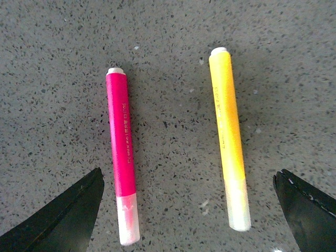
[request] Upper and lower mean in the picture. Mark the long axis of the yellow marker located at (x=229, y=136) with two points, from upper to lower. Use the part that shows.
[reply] (x=219, y=47) and (x=239, y=230)
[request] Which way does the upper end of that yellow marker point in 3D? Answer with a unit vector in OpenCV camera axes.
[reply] [-0.10, -0.99, 0.06]
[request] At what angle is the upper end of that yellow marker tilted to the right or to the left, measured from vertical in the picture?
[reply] 6 deg to the left
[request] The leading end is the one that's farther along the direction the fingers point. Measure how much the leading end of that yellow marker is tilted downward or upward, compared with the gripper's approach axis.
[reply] 57 deg upward
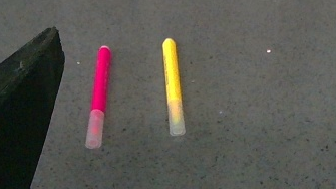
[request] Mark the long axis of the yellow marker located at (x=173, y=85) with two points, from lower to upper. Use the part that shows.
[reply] (x=177, y=135) and (x=169, y=38)
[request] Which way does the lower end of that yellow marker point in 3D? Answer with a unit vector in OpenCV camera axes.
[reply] [0.06, 0.76, -0.65]
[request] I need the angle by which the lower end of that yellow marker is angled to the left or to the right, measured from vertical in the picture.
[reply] 5 deg to the right
